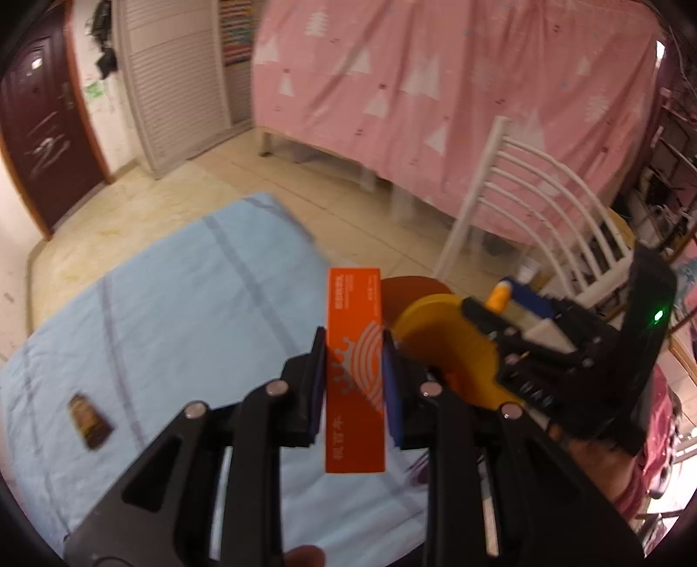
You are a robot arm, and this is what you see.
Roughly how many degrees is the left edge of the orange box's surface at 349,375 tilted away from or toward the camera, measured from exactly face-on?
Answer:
Toward by 3°
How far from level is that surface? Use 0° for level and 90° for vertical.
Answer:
9°
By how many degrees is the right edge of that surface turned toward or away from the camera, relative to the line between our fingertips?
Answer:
Away by 3°
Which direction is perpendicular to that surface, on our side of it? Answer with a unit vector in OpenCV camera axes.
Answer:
[0.05, -0.43, -0.90]
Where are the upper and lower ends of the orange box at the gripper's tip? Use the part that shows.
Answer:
354,267 and 355,473
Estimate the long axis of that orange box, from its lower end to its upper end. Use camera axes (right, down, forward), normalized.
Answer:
[0.00, -0.90, 0.43]
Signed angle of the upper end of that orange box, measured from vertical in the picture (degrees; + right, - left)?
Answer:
0
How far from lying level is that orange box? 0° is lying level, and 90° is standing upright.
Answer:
9°
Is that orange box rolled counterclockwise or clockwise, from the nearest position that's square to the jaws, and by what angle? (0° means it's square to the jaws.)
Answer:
0°
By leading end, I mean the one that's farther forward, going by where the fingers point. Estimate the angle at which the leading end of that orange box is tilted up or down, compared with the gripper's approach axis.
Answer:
Up by 48°
